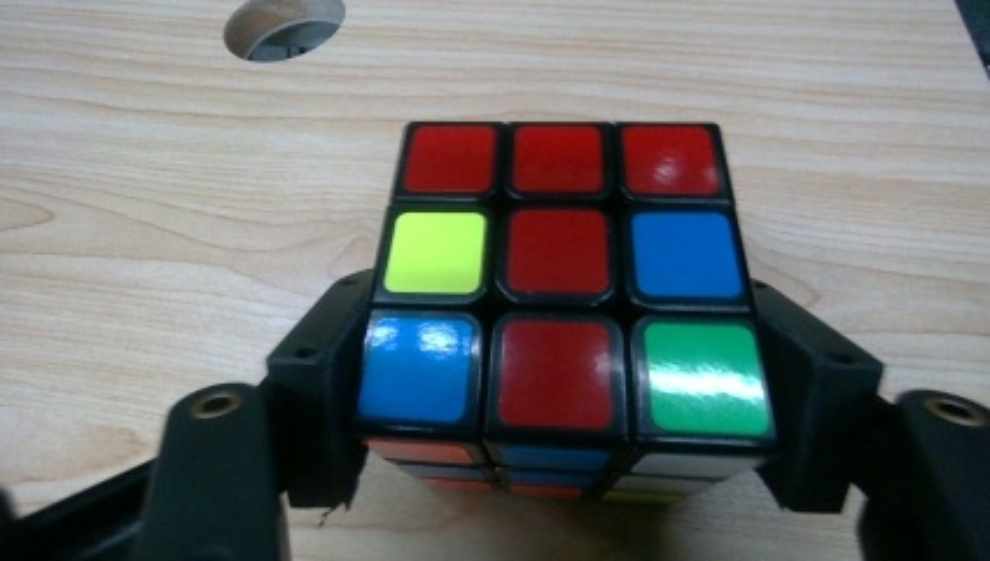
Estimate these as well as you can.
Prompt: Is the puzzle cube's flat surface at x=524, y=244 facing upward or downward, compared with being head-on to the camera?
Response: Up

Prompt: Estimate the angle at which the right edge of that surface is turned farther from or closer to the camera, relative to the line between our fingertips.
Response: Closer by 5 degrees

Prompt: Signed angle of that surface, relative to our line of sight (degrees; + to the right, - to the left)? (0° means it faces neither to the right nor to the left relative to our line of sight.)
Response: -2

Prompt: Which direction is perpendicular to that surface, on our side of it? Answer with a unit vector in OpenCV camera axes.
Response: x=-0.07, y=-0.47, z=-0.88

